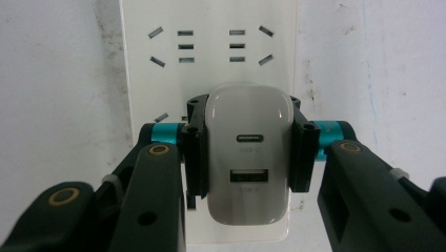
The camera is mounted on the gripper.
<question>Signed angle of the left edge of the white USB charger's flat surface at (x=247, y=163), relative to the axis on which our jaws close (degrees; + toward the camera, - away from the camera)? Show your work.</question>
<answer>Normal (right, down, forward): (0.01, 0.17, -0.98)
Line between the fingertips: (1.00, 0.01, 0.01)
Result: 0</answer>
